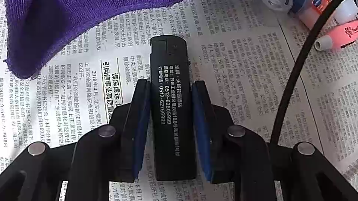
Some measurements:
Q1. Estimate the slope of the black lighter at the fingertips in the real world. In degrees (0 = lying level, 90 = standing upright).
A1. 0 degrees

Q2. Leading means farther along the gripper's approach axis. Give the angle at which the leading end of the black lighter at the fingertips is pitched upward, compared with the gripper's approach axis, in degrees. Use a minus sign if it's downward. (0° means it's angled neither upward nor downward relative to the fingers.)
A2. 46

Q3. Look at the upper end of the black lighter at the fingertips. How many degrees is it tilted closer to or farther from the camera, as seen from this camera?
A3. 10 degrees farther

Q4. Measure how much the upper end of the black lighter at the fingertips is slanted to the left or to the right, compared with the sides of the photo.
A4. 5 degrees left

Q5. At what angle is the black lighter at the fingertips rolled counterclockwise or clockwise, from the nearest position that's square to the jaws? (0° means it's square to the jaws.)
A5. 6 degrees CCW

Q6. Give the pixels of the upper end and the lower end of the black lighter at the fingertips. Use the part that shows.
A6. (166,35) and (178,180)

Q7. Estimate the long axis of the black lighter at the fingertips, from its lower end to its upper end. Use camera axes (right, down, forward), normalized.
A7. (-0.09, -0.98, 0.18)

